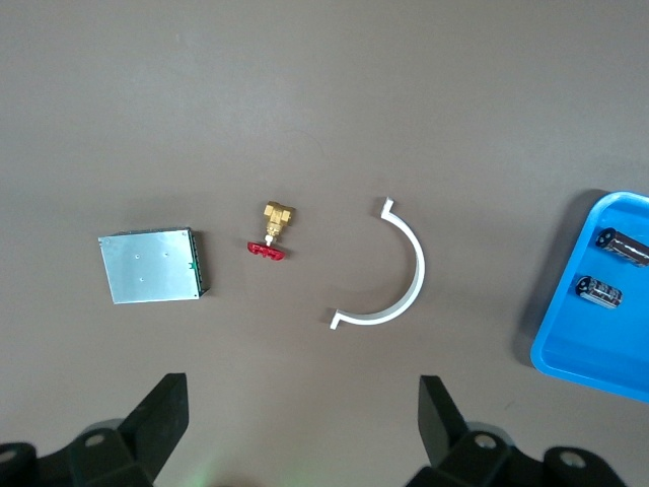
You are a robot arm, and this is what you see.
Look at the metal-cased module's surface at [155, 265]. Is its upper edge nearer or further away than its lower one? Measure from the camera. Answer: nearer
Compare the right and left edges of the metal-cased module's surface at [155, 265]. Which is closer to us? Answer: right
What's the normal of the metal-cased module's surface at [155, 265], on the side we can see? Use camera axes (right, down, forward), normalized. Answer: (-0.08, 0.22, -0.97)
